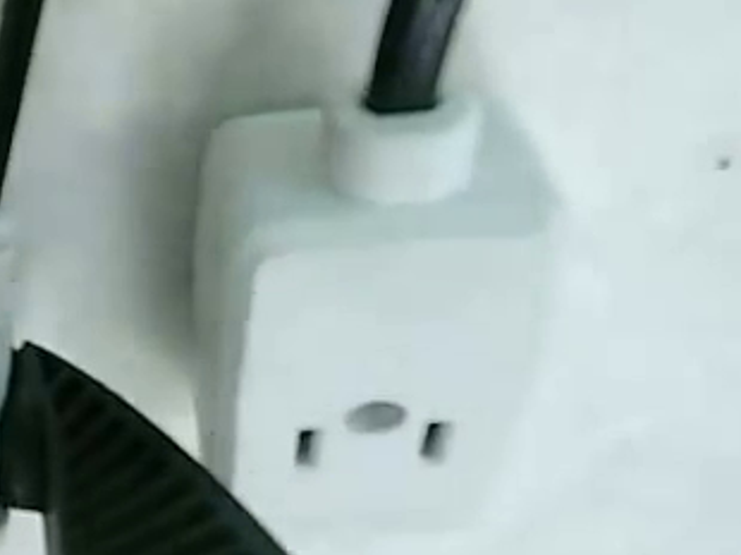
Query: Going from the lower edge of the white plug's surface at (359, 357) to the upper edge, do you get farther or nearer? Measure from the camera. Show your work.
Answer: Normal (right, down, forward): x=0.20, y=0.71, z=-0.68
Result: nearer
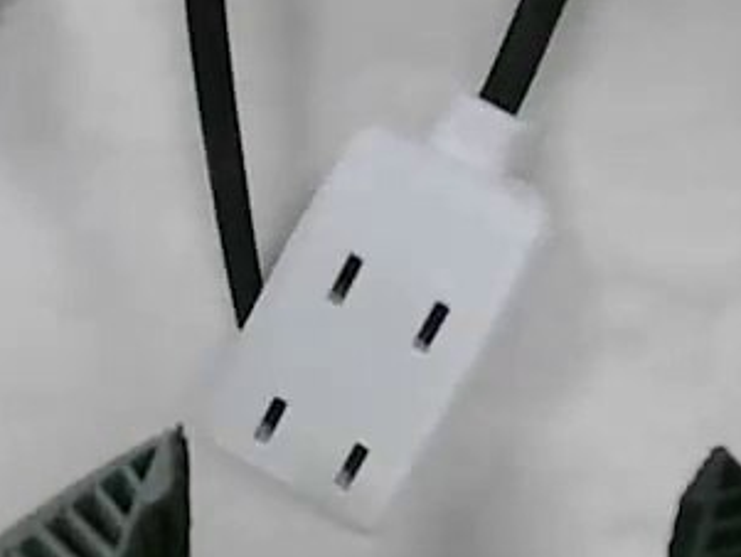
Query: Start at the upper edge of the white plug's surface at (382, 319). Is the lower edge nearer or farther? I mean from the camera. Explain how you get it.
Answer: Normal (right, down, forward): x=-0.21, y=0.15, z=-0.97
Result: farther
